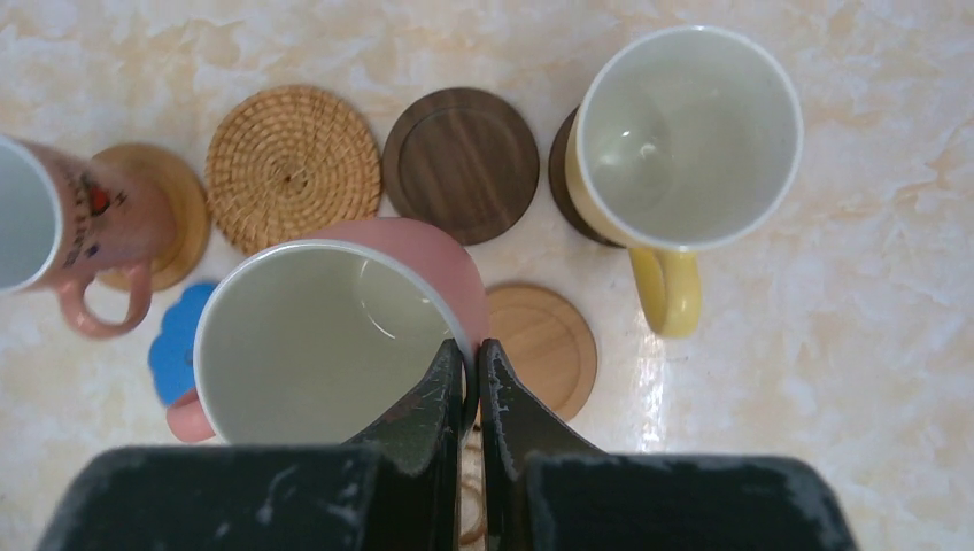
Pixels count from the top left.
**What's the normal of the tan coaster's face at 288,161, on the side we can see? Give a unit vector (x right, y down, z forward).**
x=-0.06, y=0.07, z=-1.00

